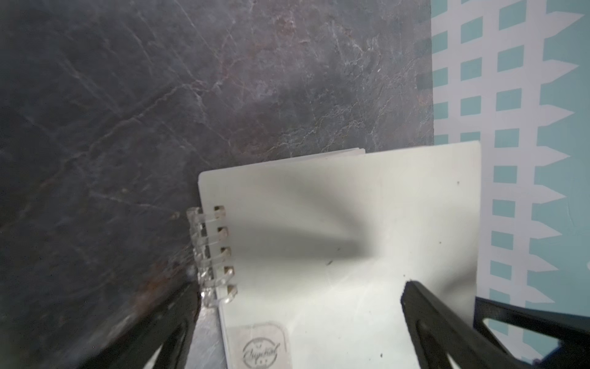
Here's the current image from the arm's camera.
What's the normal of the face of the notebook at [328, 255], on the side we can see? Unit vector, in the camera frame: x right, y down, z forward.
(0.15, 0.16, -0.97)
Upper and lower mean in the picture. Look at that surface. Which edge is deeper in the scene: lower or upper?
lower
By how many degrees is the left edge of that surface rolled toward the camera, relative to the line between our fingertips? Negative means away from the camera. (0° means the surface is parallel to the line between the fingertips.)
10
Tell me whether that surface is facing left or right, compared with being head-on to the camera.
right
